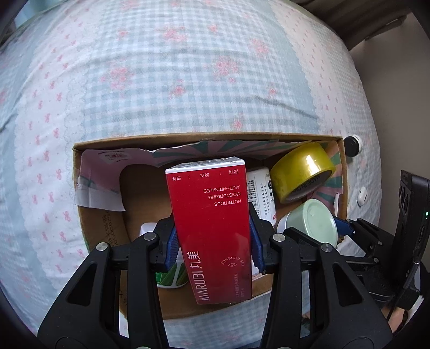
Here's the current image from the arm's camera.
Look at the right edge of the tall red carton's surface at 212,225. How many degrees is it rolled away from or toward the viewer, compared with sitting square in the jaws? Away by 1°
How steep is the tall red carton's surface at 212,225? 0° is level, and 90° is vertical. 16°
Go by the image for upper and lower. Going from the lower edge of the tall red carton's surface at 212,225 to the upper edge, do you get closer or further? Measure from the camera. Closer
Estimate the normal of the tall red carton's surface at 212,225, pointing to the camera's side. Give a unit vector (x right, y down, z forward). x=0.03, y=0.11, z=-0.99
